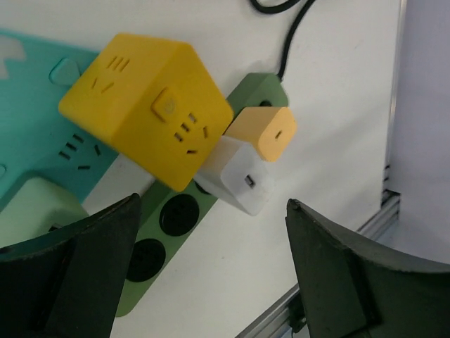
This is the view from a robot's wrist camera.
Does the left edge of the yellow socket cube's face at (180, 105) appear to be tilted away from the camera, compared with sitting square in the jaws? No.
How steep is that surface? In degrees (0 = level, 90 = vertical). 5°.
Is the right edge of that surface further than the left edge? Yes.
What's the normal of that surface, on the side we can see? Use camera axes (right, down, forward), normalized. (0.68, 0.24, -0.70)
